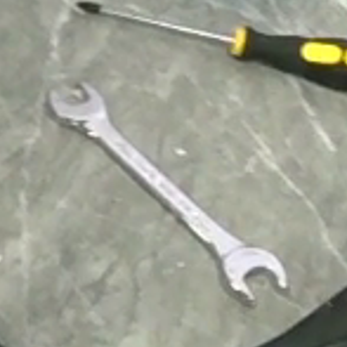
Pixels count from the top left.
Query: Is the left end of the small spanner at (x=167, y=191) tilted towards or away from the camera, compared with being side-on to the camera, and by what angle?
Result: 17 degrees away from the camera
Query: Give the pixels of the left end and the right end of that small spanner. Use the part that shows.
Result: (x=57, y=86) and (x=277, y=296)
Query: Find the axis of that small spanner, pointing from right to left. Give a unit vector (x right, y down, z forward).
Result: x=-0.69, y=-0.66, z=0.30
